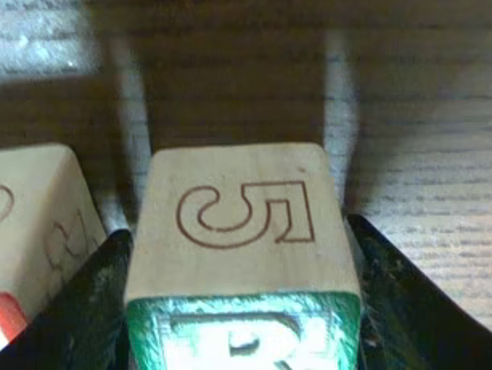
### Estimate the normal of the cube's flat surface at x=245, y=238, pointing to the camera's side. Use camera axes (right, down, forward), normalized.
(-0.01, -0.62, -0.78)

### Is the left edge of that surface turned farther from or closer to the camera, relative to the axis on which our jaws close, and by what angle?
farther by 2°

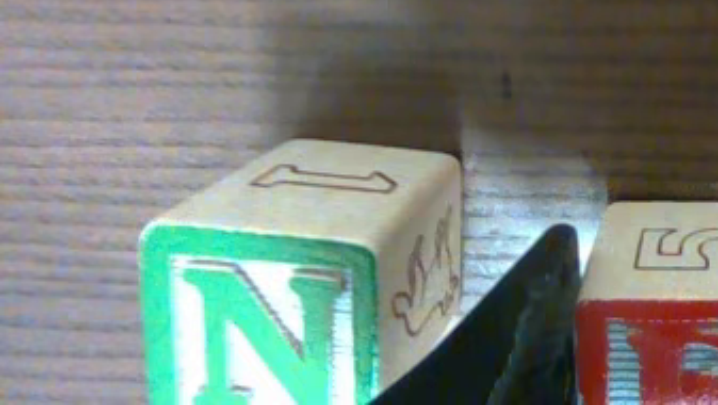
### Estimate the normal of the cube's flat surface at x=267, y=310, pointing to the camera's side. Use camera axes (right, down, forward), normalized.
(-0.42, 0.37, -0.83)

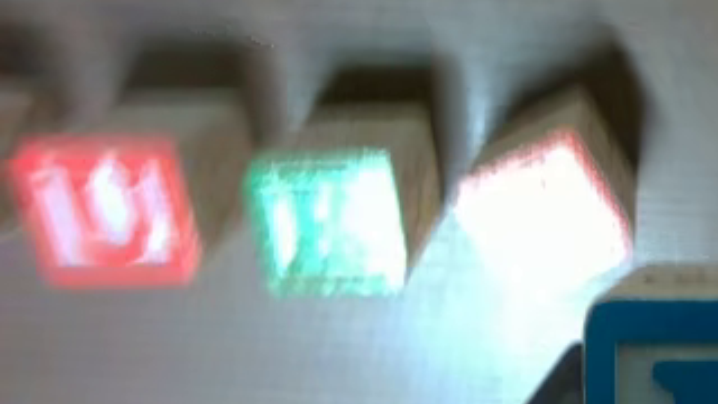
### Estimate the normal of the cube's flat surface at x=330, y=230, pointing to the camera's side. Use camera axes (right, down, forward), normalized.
(-0.29, 0.45, -0.84)

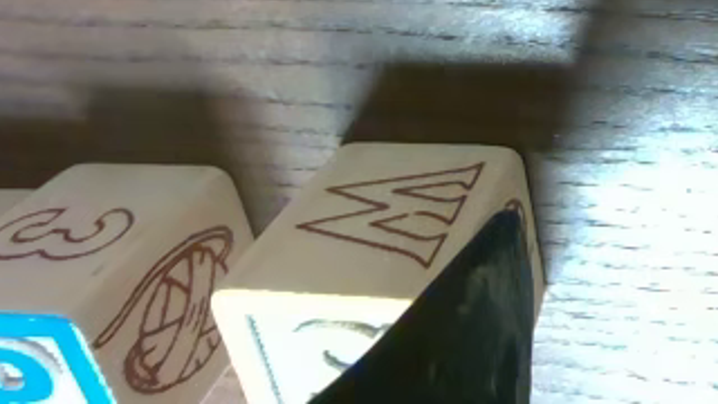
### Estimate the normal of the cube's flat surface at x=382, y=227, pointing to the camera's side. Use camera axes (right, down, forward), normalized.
(-0.28, -0.70, -0.65)

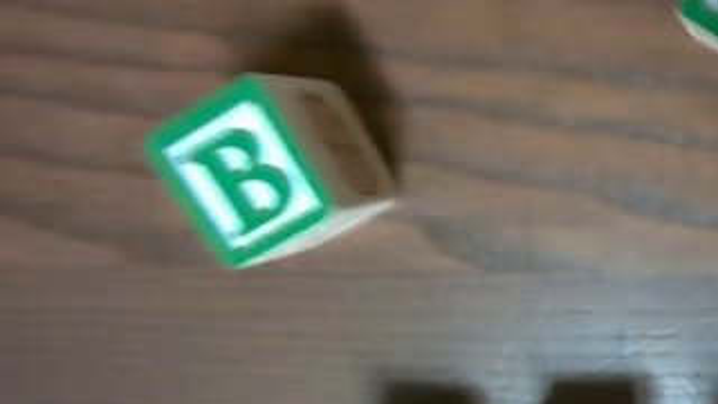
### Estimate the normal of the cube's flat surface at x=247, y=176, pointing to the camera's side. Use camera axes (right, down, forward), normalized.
(-0.47, 0.13, -0.88)

